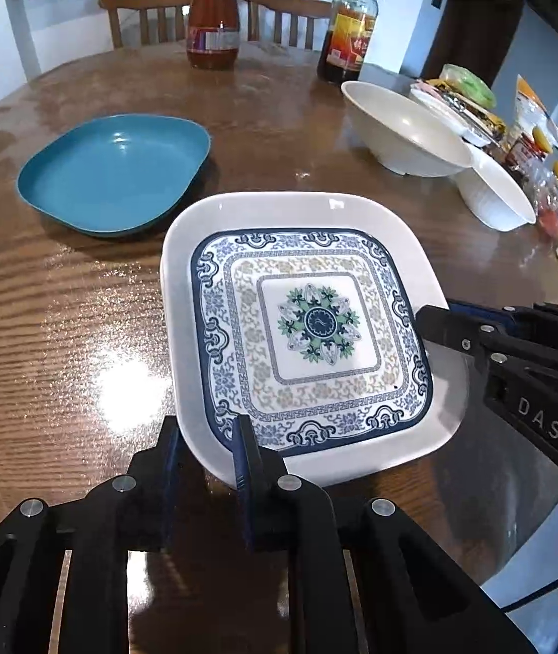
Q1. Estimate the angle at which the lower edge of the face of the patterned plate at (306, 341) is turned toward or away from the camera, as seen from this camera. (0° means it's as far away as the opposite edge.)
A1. toward by 21°

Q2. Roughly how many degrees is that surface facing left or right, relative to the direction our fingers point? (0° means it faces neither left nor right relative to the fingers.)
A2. left by 1°

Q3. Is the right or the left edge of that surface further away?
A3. right

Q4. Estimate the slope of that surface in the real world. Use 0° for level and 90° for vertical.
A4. 2°

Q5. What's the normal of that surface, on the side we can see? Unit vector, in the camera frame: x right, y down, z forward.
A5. [0.21, -0.39, -0.90]

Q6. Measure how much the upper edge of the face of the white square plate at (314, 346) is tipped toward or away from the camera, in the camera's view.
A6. away by 20°

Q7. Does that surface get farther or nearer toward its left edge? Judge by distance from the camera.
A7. nearer

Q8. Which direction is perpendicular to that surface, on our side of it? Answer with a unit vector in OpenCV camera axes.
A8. [0.21, -0.38, -0.90]

